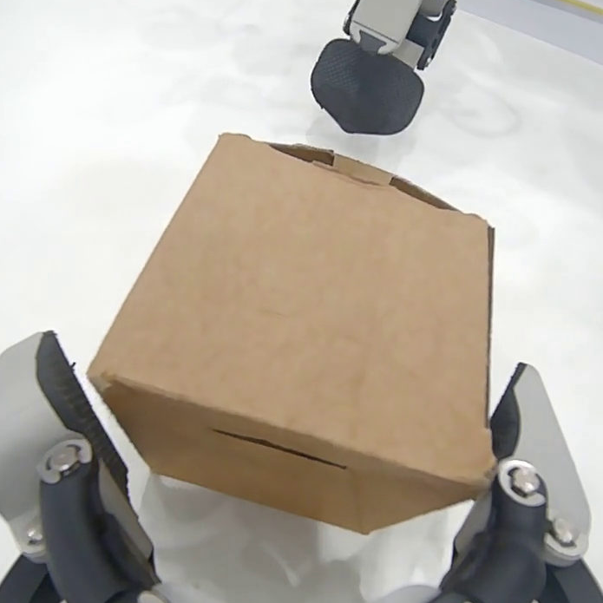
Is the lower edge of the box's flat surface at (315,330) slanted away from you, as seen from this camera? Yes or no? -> No
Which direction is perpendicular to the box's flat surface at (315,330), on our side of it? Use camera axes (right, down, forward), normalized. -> (0.16, -0.59, -0.79)
